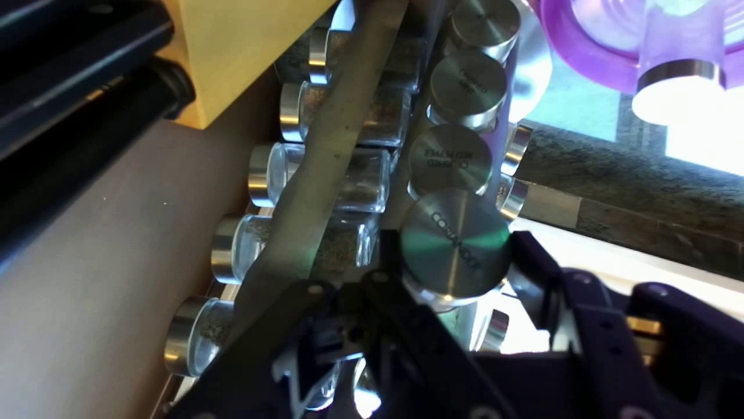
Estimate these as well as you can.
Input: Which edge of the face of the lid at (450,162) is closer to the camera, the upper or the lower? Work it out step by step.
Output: Normal (right, down, forward): [-0.09, -0.28, -0.96]
Result: Lower.
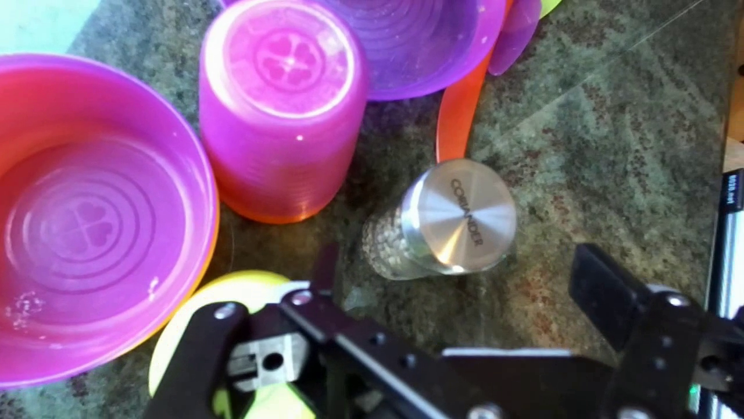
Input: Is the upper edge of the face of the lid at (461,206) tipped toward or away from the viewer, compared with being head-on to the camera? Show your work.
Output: Normal (right, down, forward): [0.22, -0.23, -0.95]
Result: Away.
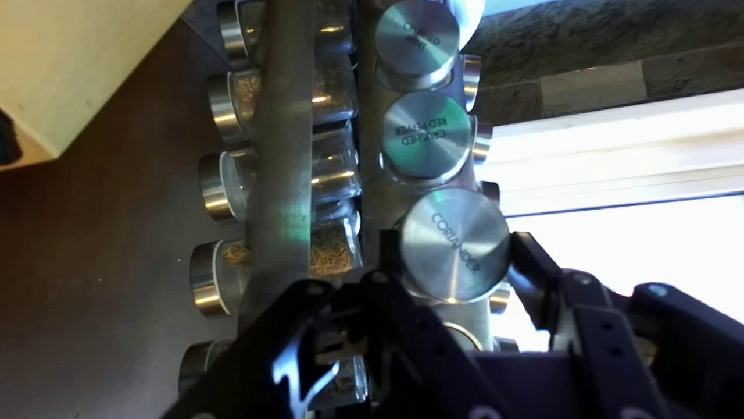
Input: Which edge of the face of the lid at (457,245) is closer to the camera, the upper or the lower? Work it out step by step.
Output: Normal (right, down, forward): [0.06, -0.28, -0.96]
Result: Lower.
